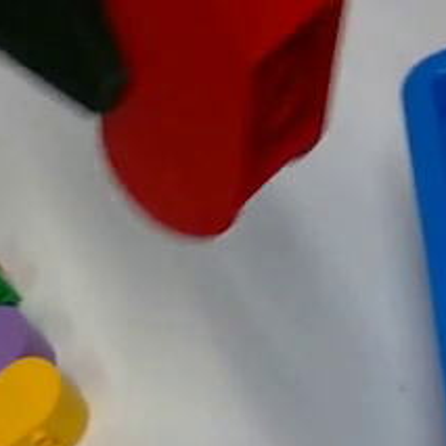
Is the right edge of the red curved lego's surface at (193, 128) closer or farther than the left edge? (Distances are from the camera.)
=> Closer
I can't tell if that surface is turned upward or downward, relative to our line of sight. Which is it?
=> Downward
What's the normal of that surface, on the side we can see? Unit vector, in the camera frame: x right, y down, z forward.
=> (-0.54, 0.51, -0.66)
